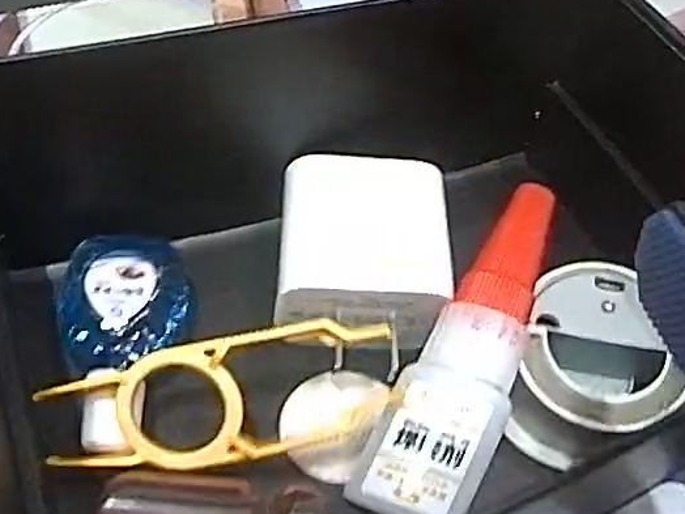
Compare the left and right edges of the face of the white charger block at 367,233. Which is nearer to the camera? the left edge
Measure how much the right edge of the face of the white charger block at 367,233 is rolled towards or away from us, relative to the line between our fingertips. away from us by 4 degrees
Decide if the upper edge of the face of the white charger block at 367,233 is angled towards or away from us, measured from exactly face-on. away from us
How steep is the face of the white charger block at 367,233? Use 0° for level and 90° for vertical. 3 degrees
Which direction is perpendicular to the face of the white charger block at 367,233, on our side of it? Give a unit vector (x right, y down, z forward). (0.12, -0.57, -0.81)
